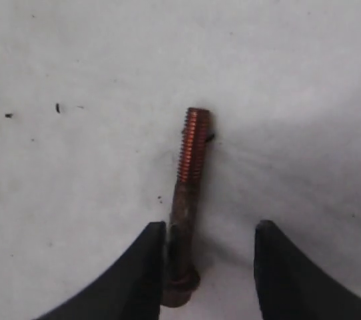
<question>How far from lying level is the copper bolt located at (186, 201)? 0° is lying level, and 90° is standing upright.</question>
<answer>4 deg</answer>
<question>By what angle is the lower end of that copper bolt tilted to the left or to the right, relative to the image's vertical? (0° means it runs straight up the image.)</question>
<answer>7 deg left</answer>
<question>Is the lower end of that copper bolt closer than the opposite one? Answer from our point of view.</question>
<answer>no</answer>
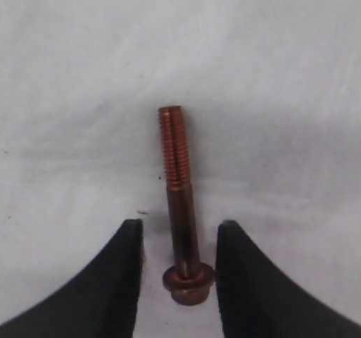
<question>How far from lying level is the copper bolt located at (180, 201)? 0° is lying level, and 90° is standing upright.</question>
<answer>4 deg</answer>
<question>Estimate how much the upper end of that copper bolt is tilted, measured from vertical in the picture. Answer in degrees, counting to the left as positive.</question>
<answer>7</answer>
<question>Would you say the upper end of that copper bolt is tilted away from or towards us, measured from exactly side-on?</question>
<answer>towards</answer>
